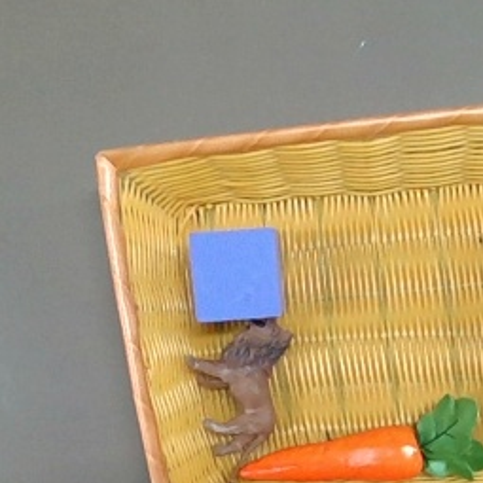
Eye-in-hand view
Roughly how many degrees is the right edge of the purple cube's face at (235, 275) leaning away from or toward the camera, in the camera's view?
Toward by 11 deg
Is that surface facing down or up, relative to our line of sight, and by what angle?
Up by 3 deg
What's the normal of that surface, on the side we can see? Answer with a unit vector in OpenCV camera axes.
(-0.18, -0.10, -0.98)
